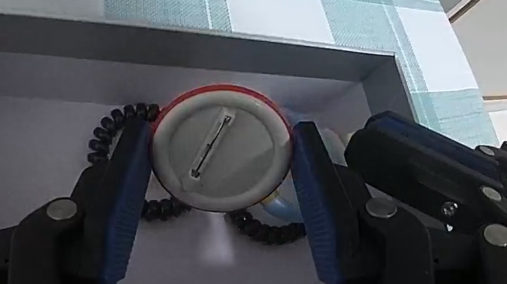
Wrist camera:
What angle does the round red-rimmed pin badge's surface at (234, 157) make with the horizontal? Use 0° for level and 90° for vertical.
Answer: 44°.
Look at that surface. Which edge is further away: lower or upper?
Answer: Lower.
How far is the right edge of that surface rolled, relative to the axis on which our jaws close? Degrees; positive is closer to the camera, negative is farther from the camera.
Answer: -1
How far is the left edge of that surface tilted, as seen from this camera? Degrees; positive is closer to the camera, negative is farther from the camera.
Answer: 4
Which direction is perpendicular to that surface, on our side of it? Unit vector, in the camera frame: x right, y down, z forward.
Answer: [0.11, 0.34, -0.93]
